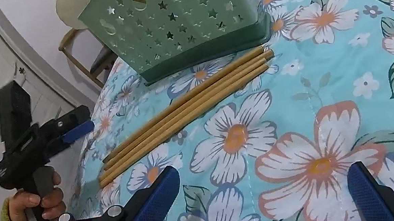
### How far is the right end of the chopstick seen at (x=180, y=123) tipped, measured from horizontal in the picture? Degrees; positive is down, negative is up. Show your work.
Ends: right (x=267, y=65); left (x=99, y=185)
Result: -36

